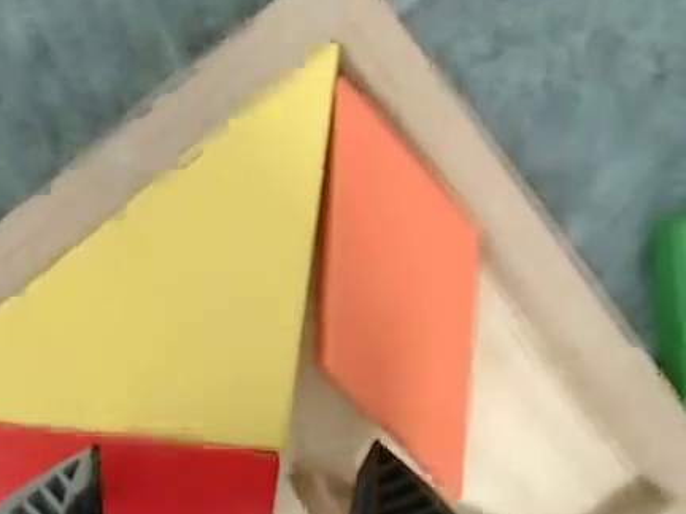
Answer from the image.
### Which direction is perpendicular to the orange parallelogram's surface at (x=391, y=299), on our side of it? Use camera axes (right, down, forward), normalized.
(0.26, -0.01, -0.97)

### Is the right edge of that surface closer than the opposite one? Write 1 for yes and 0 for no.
0

